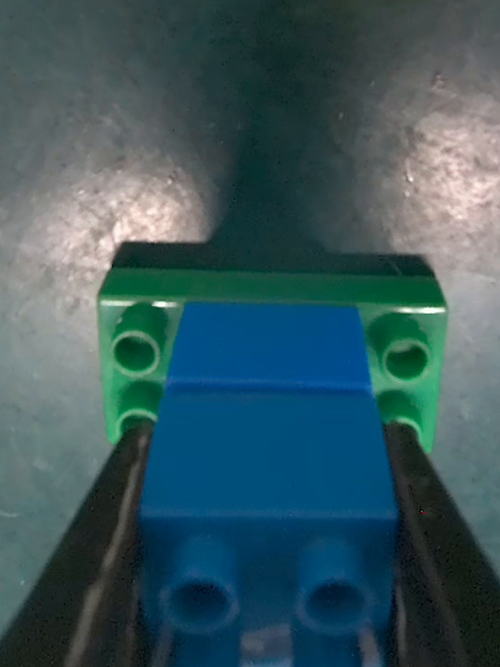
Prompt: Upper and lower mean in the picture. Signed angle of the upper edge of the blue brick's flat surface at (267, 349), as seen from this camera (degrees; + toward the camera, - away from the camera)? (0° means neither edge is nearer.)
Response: -52

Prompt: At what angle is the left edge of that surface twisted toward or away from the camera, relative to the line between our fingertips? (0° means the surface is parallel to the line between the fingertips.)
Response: 3° toward the camera

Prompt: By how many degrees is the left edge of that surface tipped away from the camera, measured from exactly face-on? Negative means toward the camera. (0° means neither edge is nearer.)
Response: -6

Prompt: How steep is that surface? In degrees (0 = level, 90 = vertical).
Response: 90°

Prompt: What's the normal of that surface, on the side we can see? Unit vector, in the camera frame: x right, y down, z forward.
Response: [0.06, -0.80, -0.60]

